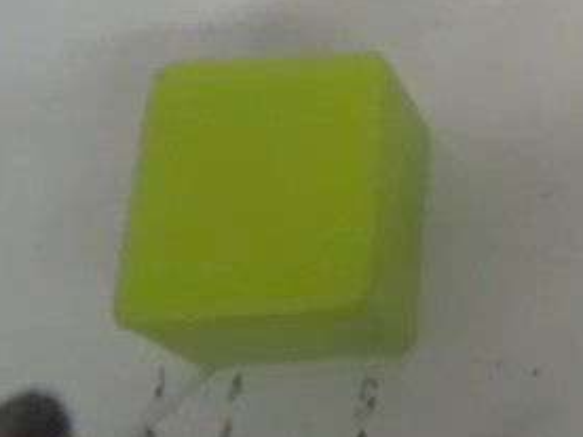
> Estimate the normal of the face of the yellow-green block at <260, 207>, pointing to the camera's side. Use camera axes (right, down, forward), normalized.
x=-0.27, y=-0.22, z=-0.94
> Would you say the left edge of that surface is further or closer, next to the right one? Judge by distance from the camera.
Further
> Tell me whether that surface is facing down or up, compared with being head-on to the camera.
Up
